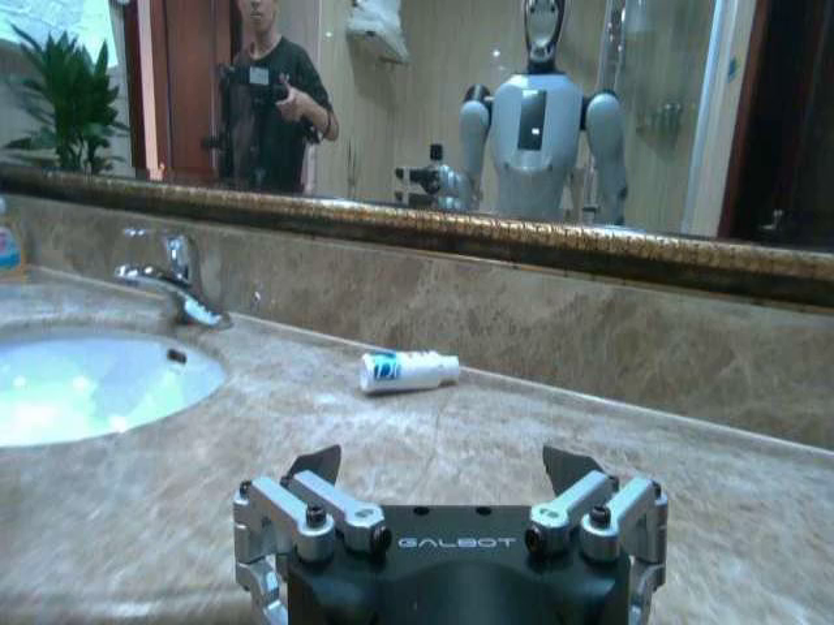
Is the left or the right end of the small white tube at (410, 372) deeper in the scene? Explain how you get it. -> Ends: right (459, 370); left (360, 374)
Axis, left to right (right, down, forward): x=0.89, y=0.02, z=0.45
Result: right
